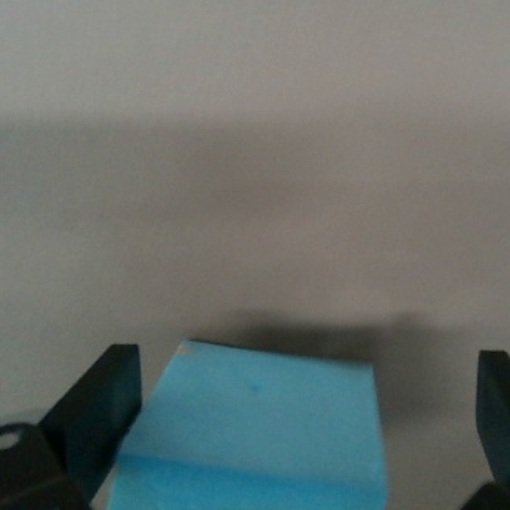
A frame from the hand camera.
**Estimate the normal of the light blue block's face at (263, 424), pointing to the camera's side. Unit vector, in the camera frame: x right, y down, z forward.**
x=0.10, y=-0.94, z=-0.33

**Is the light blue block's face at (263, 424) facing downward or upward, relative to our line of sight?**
up

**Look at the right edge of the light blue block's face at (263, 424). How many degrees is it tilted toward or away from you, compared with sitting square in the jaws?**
9 degrees away

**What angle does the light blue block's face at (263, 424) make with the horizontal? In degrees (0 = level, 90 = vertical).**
84 degrees

